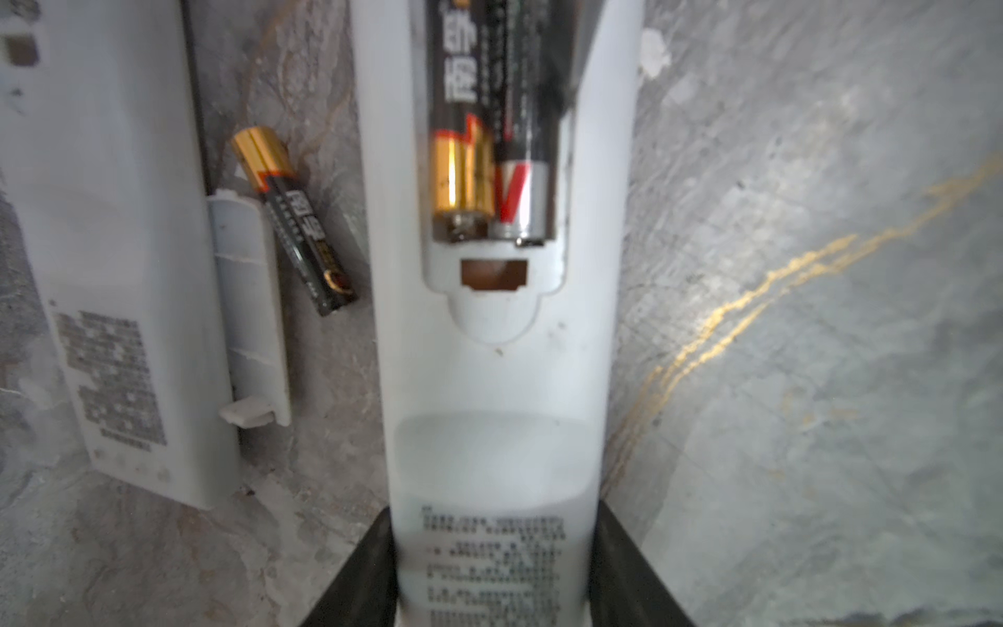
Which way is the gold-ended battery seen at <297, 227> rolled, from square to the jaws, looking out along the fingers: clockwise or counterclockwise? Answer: CCW
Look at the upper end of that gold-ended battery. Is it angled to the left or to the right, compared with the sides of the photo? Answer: left
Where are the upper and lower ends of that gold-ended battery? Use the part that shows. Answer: <247, 128> and <338, 309>
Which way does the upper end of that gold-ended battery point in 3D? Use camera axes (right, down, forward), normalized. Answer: (-0.40, -0.90, -0.16)
